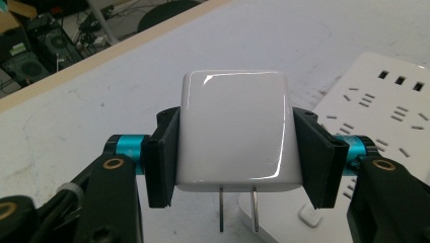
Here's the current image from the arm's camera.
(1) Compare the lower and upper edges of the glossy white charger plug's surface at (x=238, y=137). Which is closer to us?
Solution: The lower edge
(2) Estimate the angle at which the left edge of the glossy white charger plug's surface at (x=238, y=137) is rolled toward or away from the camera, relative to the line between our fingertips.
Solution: Away from the camera by 1°
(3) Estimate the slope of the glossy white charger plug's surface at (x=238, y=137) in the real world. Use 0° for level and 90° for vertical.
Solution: 18°
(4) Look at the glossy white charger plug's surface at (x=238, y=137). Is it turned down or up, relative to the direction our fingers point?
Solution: Up
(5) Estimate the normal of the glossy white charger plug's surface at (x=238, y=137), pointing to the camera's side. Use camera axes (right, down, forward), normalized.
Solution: [-0.02, -0.37, -0.93]
